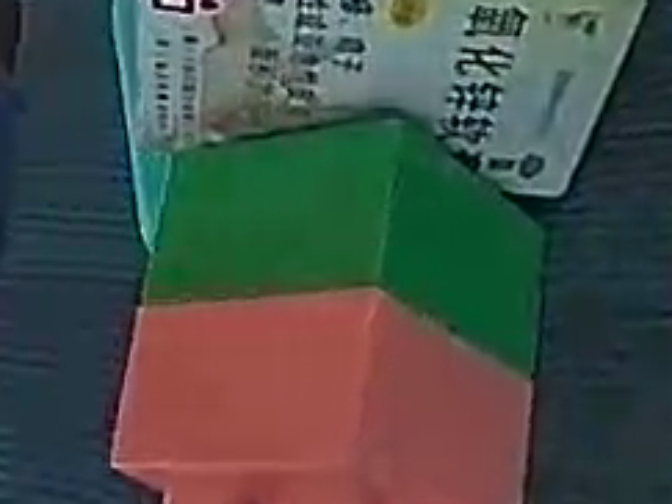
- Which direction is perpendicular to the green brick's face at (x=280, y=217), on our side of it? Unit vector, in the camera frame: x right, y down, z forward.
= x=-0.56, y=-0.36, z=-0.74
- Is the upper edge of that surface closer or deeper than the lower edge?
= deeper
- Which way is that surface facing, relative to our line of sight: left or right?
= left
